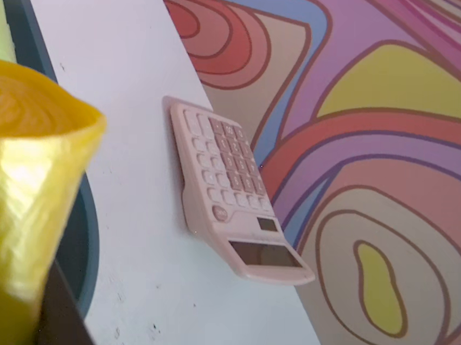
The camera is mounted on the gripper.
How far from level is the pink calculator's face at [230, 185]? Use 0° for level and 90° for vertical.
7°
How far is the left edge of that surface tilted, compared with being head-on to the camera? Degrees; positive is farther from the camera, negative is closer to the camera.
-63
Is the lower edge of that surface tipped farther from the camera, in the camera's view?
no
